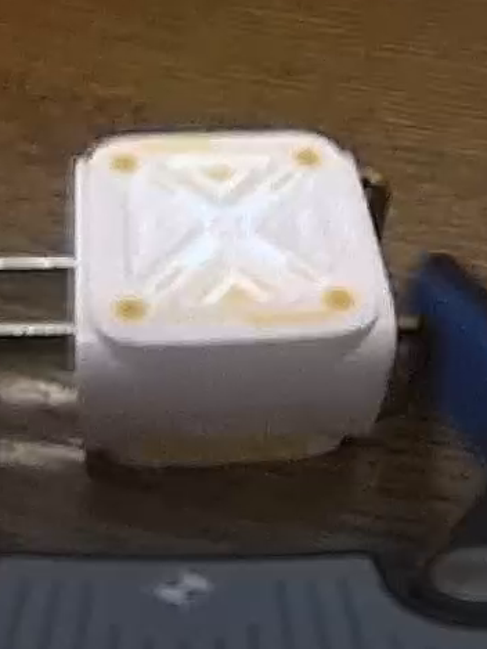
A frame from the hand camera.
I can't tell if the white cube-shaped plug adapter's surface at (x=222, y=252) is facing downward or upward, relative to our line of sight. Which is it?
Up.
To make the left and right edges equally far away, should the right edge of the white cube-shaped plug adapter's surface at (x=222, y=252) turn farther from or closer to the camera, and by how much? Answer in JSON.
{"turn": "closer", "degrees": 4}
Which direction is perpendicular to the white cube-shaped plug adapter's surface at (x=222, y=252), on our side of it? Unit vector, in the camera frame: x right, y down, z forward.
x=0.07, y=-0.58, z=-0.81
